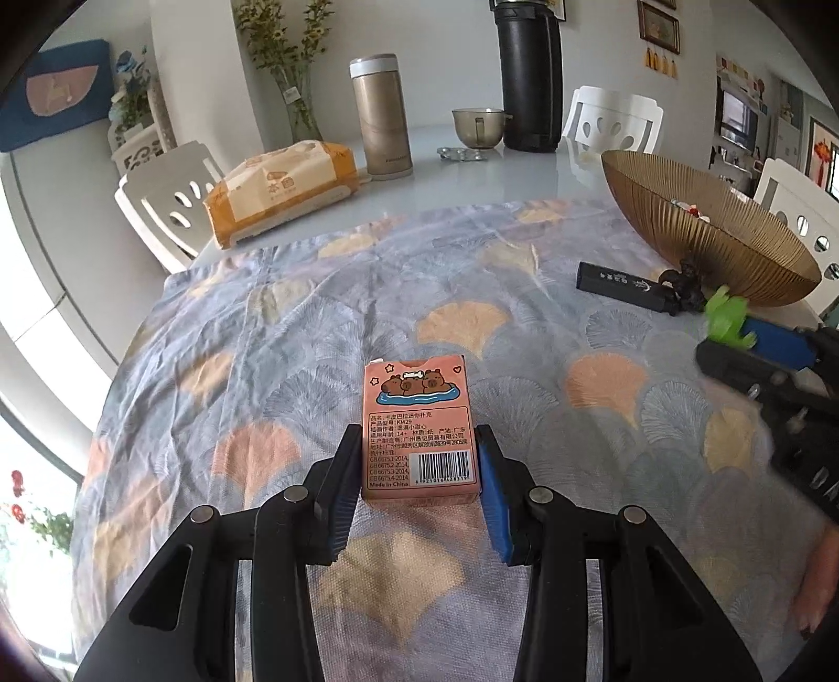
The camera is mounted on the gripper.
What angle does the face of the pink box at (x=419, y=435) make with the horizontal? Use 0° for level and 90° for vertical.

7°

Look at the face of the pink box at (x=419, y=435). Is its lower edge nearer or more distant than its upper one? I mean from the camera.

nearer

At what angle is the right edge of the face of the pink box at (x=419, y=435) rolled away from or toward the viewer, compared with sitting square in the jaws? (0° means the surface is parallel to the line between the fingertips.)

7° toward the viewer

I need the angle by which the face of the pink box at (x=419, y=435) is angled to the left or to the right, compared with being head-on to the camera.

6° to the left

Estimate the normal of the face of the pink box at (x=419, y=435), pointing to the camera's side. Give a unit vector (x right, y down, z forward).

[-0.10, -0.61, -0.79]

